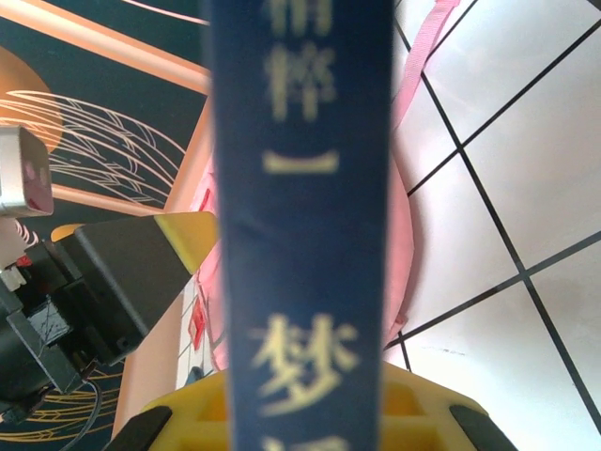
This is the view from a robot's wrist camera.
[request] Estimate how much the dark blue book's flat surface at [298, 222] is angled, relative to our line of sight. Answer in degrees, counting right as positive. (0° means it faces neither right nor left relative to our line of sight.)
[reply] 0
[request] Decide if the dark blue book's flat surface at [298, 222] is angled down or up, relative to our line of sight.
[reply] down
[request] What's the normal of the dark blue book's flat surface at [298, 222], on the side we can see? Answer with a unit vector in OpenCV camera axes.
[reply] (0.01, 0.16, -0.99)
